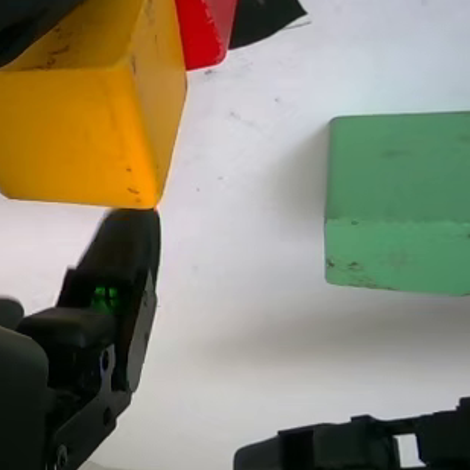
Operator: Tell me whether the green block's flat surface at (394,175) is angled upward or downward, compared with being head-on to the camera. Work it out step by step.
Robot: Normal (right, down, forward): x=-0.14, y=-0.53, z=-0.84
Result: Up
